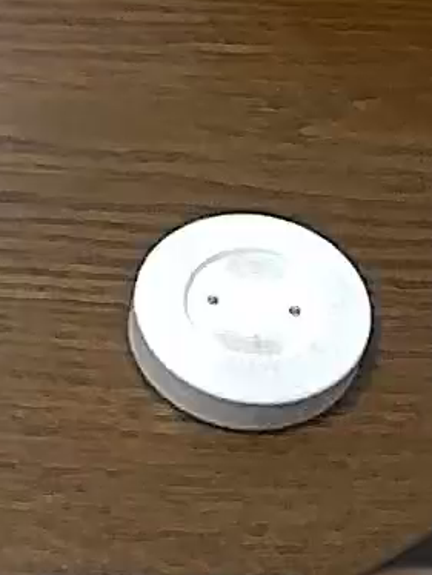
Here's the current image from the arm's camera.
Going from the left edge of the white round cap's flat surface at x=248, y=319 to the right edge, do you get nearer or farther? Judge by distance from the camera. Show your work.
Normal (right, down, forward): (0.14, -0.59, -0.79)
Result: farther
